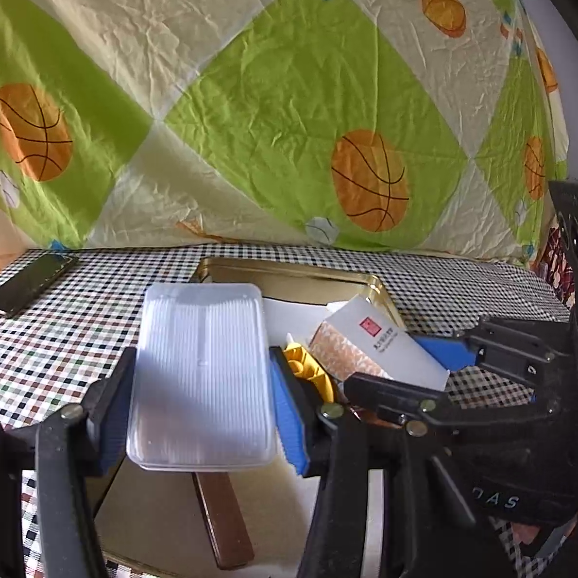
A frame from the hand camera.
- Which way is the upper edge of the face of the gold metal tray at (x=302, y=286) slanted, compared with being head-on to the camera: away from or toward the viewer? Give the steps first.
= Normal (right, down, forward): (0.05, 0.48, -0.87)
Result: Toward the viewer
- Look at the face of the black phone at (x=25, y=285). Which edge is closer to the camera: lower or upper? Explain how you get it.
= Normal (right, down, forward): (0.15, -0.85, -0.50)
Result: The lower edge
